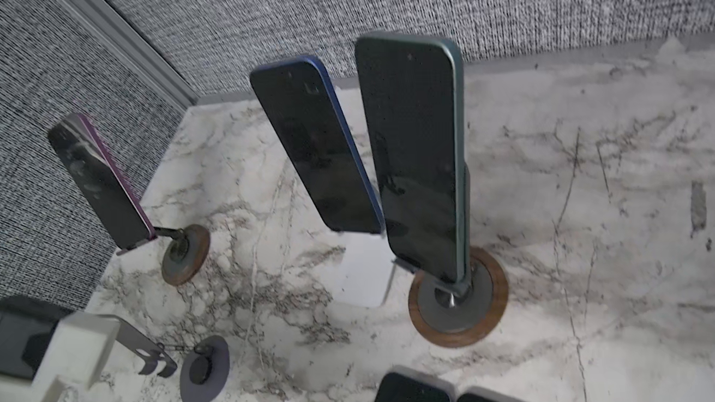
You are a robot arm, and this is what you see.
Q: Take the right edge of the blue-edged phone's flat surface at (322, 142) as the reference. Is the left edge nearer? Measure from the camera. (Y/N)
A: N
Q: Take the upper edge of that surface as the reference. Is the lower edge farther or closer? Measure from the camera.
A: farther
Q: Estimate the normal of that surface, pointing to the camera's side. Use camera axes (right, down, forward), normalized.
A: (-0.47, 0.61, -0.63)
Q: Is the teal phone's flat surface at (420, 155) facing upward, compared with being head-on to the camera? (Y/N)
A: N
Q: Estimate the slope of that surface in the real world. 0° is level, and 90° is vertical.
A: 65 deg
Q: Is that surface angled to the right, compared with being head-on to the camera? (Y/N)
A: N
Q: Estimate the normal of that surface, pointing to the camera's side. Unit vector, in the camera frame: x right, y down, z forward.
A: (-0.70, 0.49, -0.52)
